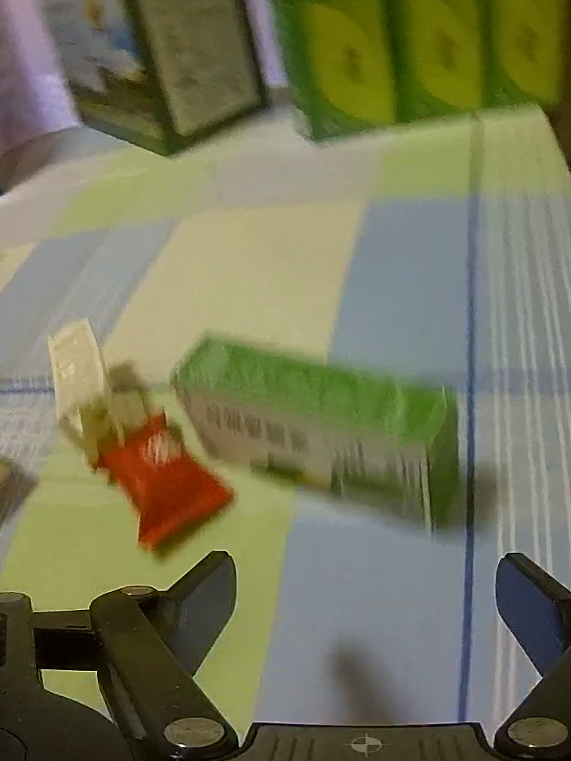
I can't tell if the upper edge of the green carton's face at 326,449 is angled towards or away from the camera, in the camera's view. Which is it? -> Towards
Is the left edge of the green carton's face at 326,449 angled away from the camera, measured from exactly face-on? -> Yes
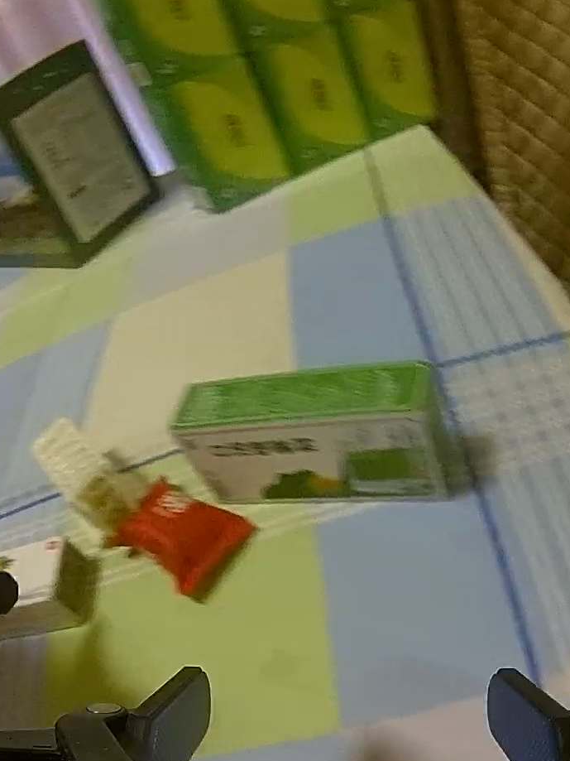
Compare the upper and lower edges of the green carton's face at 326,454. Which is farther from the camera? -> Lower
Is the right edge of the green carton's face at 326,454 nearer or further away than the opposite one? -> Nearer
